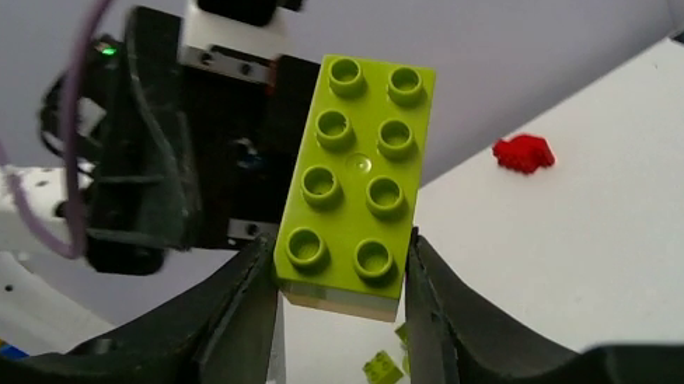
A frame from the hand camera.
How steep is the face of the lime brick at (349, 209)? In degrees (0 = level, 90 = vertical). 47 degrees
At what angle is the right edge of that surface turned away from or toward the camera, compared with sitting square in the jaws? Away by 4 degrees
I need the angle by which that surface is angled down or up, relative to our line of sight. Up by 21 degrees
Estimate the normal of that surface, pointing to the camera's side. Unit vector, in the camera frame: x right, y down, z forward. x=0.03, y=-0.39, z=-0.92
